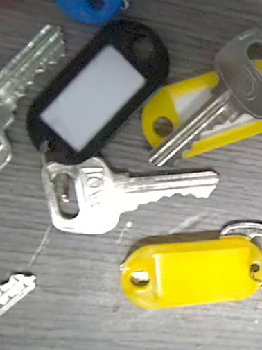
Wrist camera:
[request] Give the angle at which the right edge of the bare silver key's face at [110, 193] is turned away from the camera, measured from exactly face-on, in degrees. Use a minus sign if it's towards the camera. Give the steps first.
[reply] Normal (right, down, forward): x=-0.08, y=0.25, z=-0.97
Result: -7
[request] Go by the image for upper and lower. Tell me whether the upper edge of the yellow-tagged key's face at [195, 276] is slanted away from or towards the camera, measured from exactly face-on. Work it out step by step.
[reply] Normal (right, down, forward): x=-0.13, y=0.23, z=-0.96
Result: towards the camera
